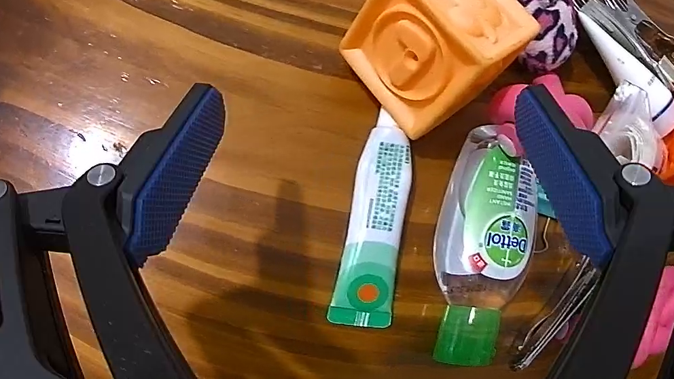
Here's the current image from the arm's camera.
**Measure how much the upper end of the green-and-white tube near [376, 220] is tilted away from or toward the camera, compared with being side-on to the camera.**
Away from the camera by 7 degrees.

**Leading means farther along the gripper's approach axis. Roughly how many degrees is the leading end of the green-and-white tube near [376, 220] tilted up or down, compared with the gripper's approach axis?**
Up by 34 degrees.

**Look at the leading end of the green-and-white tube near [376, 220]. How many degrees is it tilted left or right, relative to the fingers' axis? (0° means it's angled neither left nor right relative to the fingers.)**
Right by 12 degrees.

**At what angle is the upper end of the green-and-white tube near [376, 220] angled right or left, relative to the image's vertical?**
Right by 10 degrees.

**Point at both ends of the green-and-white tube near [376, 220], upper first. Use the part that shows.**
[394, 111] and [355, 327]

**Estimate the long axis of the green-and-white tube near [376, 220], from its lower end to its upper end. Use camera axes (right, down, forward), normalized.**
x=0.20, y=-0.96, z=0.17

